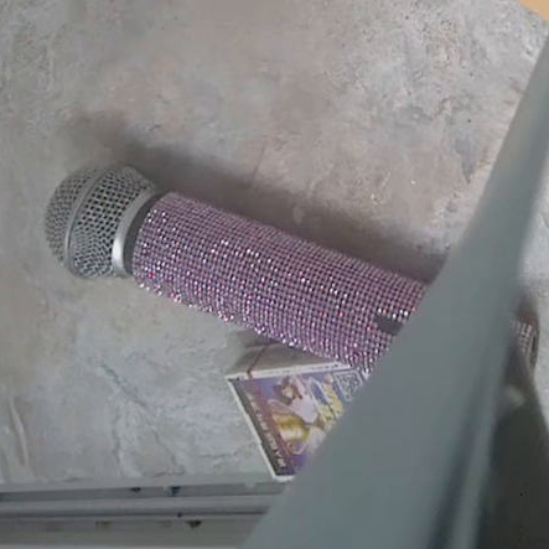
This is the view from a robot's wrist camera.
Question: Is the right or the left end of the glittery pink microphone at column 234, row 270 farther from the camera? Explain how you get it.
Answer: Ends: right column 411, row 336; left column 49, row 201
Axis, left to right (right, down, forward): [0.86, 0.31, -0.40]
Result: Left.

